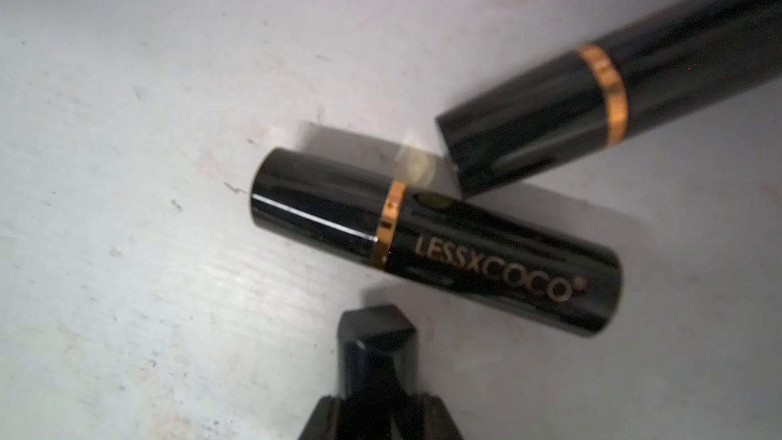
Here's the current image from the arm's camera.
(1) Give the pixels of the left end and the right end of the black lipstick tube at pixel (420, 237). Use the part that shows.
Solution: (254, 180) and (617, 303)
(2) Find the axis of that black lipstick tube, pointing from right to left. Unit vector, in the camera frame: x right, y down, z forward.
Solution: x=-0.95, y=-0.30, z=0.07
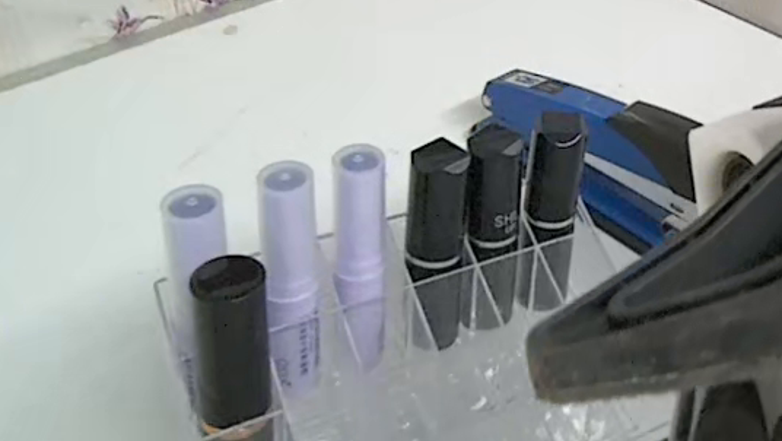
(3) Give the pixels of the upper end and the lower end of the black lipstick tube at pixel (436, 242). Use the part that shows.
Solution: (436, 139) and (437, 348)
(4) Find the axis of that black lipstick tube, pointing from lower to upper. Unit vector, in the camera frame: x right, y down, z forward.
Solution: x=-0.04, y=-0.86, z=-0.50
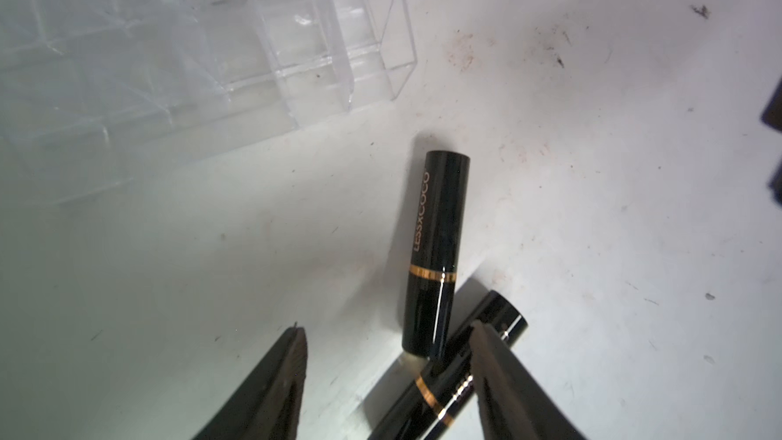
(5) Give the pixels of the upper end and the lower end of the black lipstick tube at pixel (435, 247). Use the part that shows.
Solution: (445, 151) and (423, 357)
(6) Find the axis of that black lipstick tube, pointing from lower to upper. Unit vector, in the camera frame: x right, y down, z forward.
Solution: x=0.14, y=-0.99, z=-0.03
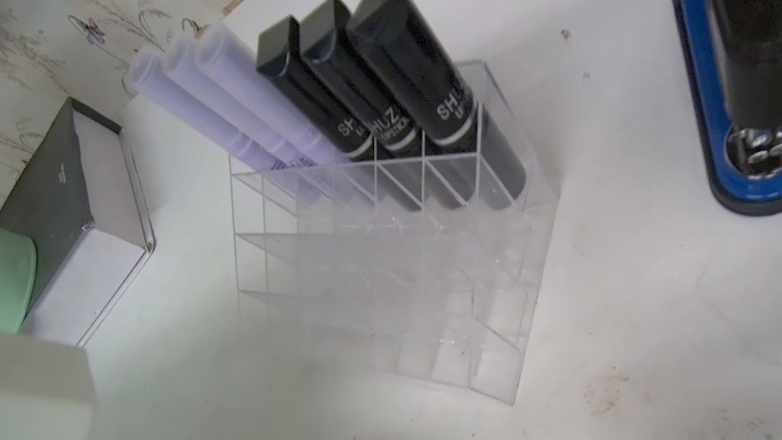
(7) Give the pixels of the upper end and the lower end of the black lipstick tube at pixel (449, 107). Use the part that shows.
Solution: (355, 9) and (526, 187)
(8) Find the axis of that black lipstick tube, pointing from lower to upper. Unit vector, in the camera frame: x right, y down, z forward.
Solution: x=-0.74, y=-0.41, z=-0.53
